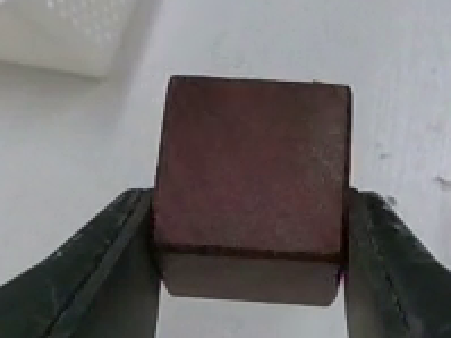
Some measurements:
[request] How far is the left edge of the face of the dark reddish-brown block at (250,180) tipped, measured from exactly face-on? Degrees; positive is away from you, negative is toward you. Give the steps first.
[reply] Normal (right, down, forward): x=-0.04, y=-0.28, z=-0.96
Result: 1
